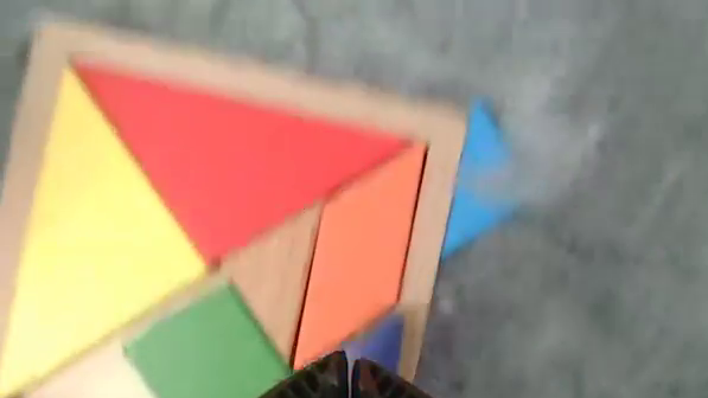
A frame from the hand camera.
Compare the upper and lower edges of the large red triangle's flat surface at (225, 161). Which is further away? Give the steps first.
Normal (right, down, forward): (0.02, -0.15, -0.99)
Result: upper
